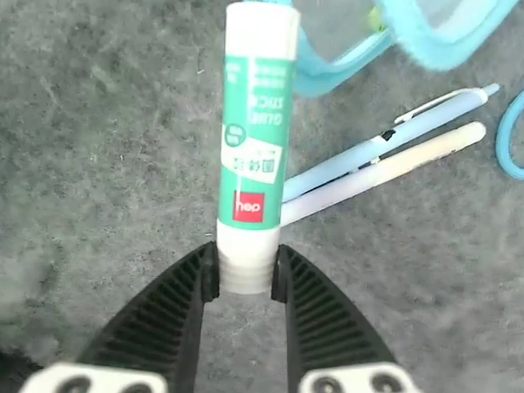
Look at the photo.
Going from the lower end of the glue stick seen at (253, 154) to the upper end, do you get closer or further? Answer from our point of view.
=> closer
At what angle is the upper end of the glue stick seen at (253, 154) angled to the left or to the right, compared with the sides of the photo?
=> 4° to the right
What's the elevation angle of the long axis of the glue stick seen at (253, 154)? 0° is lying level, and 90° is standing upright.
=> 10°
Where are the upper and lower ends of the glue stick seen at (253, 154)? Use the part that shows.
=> (264, 2) and (243, 293)
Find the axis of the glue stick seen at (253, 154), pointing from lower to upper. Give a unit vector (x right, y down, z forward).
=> (0.08, -0.93, -0.35)
